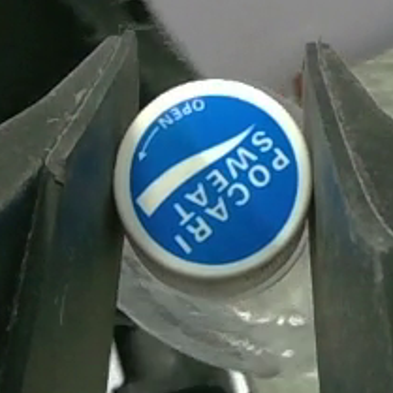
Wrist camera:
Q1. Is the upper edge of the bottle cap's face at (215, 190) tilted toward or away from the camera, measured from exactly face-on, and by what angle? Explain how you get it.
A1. Normal (right, down, forward): x=-0.15, y=-0.04, z=-0.99
Result: Away by 3 degrees.

